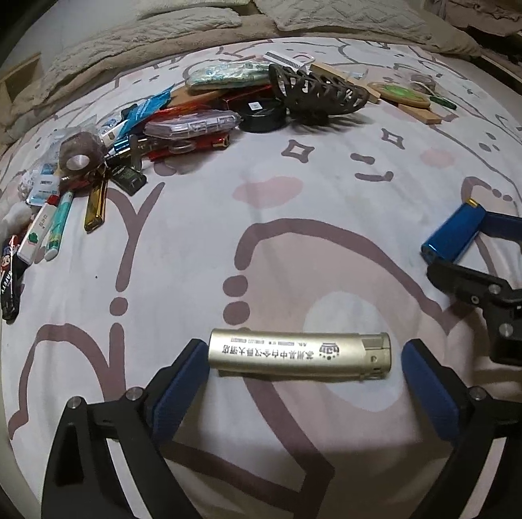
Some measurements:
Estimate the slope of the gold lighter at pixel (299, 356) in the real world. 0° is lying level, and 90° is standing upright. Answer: 1°.
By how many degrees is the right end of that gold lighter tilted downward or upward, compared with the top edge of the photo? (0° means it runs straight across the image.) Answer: 3° down.
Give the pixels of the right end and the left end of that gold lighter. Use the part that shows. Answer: (390, 357) and (208, 347)
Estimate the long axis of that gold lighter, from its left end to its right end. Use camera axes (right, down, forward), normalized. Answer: [0.98, 0.05, -0.18]
